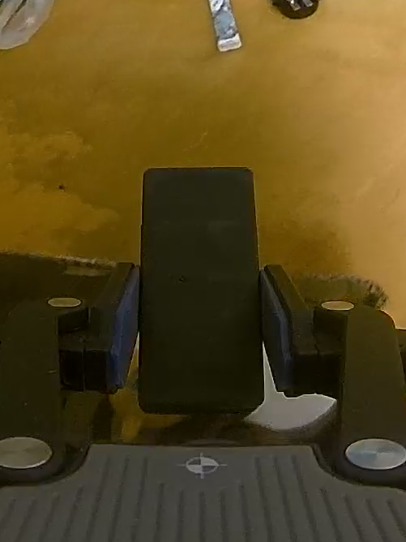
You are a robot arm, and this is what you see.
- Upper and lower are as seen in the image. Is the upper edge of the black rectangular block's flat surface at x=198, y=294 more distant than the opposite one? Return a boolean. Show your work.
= Normal (right, down, forward): [-0.04, -0.35, -0.94]
Result: true
